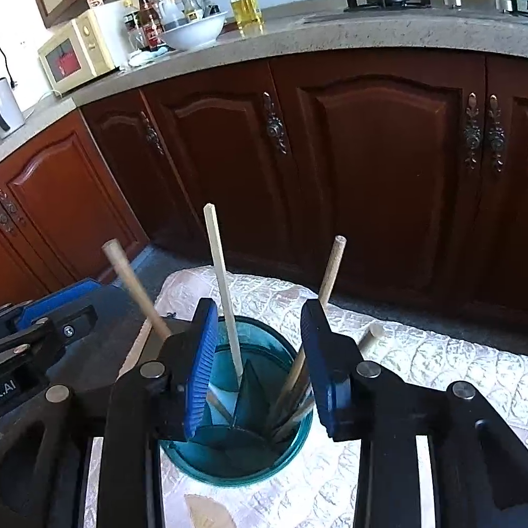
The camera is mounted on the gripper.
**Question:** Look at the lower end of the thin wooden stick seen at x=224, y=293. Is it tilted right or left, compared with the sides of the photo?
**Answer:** right

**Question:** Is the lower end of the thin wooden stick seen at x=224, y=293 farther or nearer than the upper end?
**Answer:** farther

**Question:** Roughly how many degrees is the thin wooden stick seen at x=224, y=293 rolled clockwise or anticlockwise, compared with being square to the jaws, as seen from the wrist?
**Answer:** 7 deg anticlockwise

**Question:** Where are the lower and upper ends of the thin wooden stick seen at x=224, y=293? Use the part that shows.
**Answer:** x=242, y=382 and x=208, y=203

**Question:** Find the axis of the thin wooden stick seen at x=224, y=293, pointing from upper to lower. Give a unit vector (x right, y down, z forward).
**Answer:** (0.11, 0.91, 0.39)

